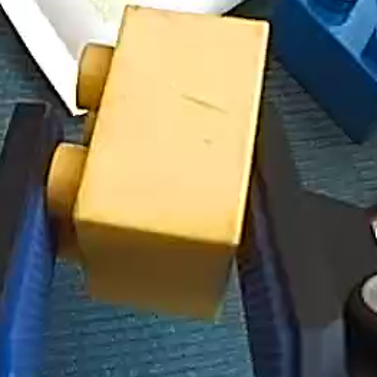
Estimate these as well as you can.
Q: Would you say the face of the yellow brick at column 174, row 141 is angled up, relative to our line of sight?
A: Yep.
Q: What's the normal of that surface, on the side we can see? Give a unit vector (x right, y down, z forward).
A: x=0.09, y=-0.40, z=-0.91
